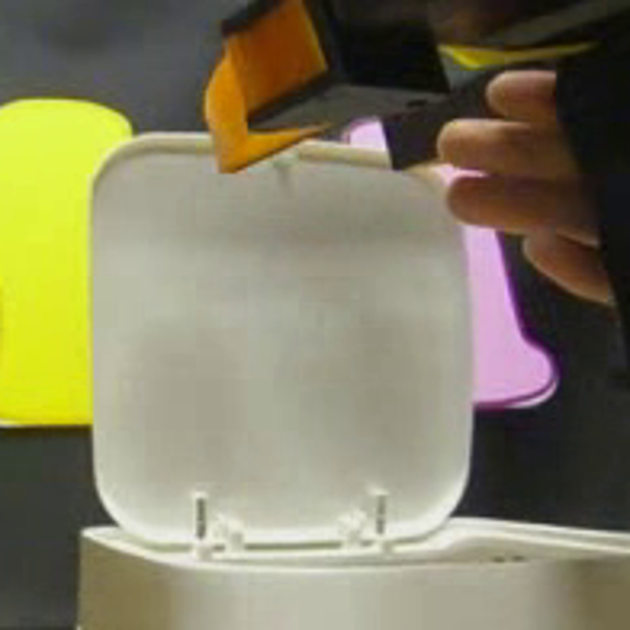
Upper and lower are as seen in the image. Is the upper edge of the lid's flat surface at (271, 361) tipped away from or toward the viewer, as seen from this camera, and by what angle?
Away by 1 deg

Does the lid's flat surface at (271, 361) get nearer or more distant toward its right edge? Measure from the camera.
More distant

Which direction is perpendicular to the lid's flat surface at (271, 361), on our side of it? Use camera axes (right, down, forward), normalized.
(0.43, -0.06, -0.90)

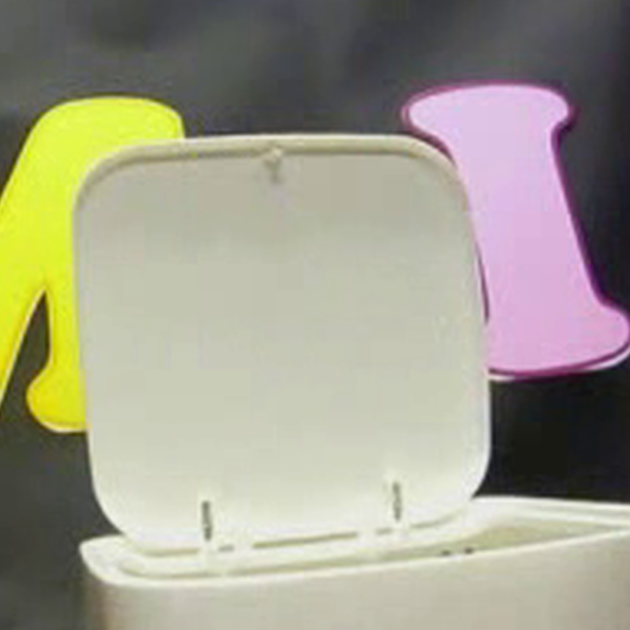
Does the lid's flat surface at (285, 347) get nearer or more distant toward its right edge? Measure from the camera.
More distant

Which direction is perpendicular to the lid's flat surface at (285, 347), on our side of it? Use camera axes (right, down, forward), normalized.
(0.30, -0.05, -0.95)

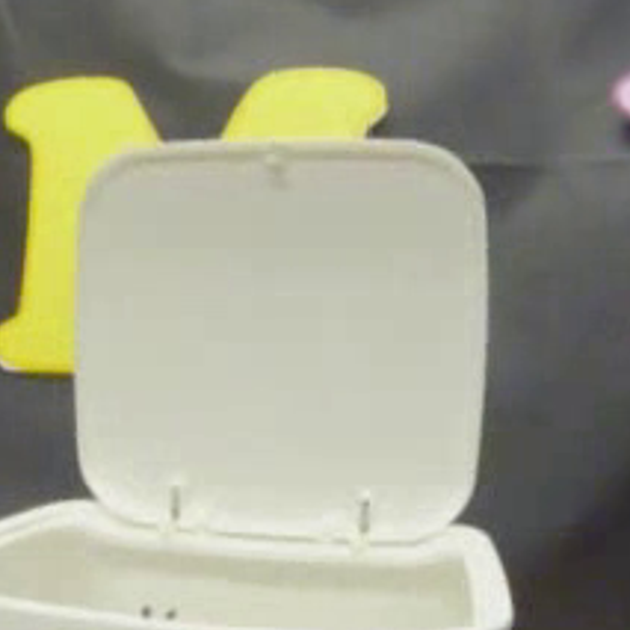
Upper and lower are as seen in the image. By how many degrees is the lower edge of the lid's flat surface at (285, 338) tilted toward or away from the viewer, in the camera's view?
Away by 5 deg

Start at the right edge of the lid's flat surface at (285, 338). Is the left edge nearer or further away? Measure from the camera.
Further away

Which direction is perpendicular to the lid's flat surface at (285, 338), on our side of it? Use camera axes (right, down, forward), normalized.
(-0.20, 0.06, -0.98)

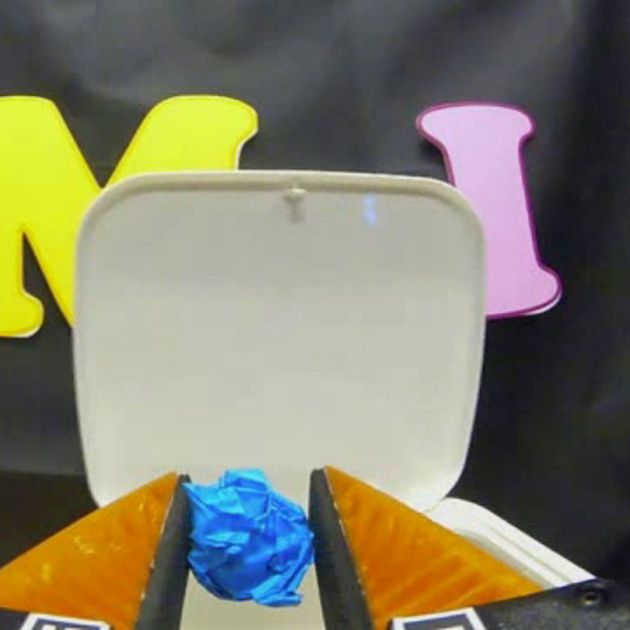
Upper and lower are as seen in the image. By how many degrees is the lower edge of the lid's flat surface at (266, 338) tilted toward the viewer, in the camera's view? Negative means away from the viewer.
-12

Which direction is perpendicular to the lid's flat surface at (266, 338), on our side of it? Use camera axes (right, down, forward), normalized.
(0.26, 0.16, -0.95)

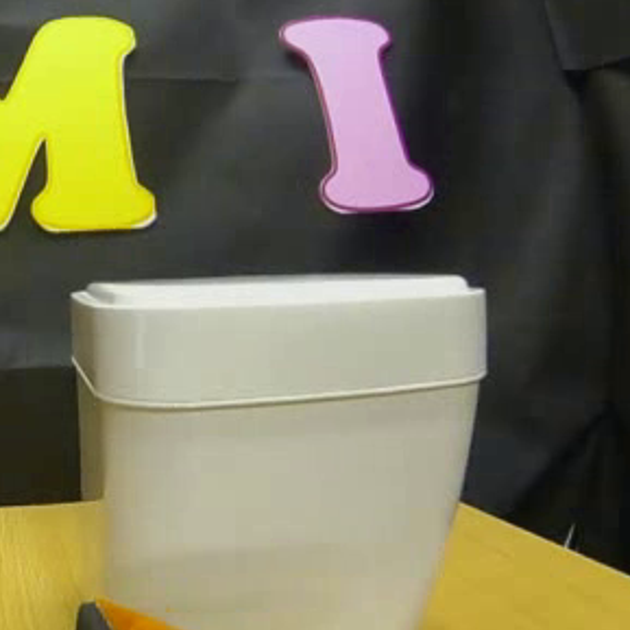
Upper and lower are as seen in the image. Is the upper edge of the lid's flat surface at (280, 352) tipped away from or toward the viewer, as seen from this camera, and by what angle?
Toward by 11 deg

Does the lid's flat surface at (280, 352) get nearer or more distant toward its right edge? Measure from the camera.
More distant

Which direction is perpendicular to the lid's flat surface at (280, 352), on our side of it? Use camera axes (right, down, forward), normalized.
(0.34, 0.12, -0.93)

